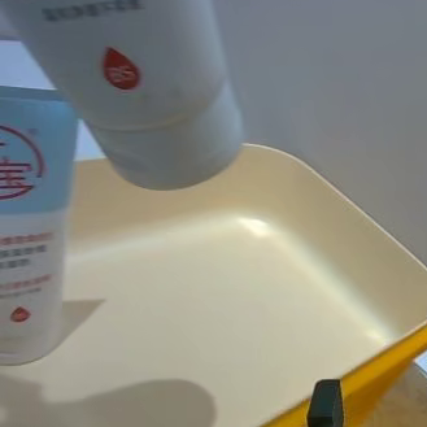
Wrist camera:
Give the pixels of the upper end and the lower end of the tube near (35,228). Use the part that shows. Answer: (45,89) and (25,363)
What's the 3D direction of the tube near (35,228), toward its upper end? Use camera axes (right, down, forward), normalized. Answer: (0.23, -0.87, -0.43)
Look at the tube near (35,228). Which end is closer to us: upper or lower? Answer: the upper end
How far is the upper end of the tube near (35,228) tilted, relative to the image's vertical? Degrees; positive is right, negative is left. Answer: 4
